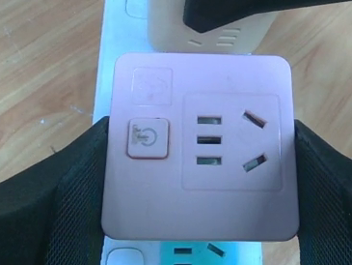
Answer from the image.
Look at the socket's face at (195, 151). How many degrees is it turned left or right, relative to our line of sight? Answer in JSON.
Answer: {"direction": "none", "degrees": 0}
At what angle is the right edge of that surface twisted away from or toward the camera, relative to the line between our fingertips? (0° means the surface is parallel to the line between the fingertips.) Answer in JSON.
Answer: {"direction": "away", "degrees": 2}
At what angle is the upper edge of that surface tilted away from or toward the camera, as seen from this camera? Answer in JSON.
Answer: {"direction": "away", "degrees": 7}
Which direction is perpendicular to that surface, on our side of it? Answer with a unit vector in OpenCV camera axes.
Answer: [-0.04, -0.17, -0.98]
